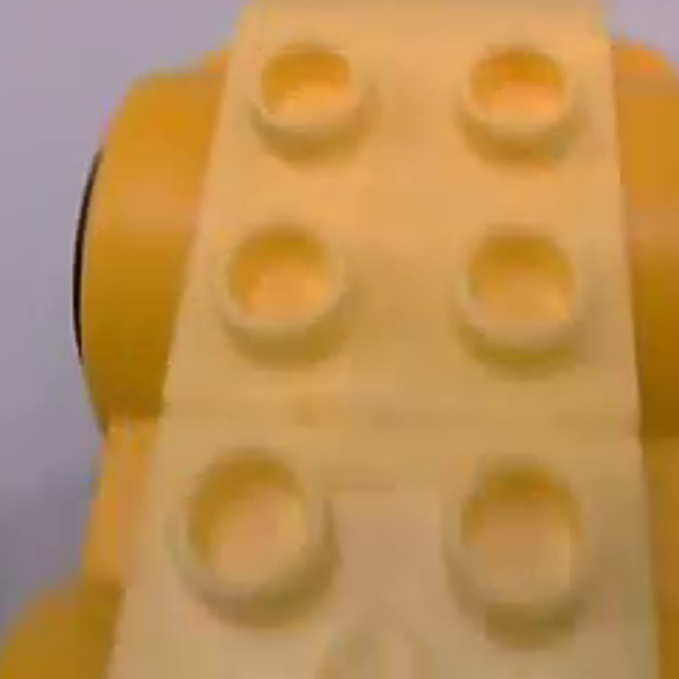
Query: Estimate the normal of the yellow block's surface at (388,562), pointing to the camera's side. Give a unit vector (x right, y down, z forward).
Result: (-0.11, -0.42, -0.90)
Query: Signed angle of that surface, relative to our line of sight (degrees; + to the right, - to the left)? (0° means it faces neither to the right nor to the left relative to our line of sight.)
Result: -4
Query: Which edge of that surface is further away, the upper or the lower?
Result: upper
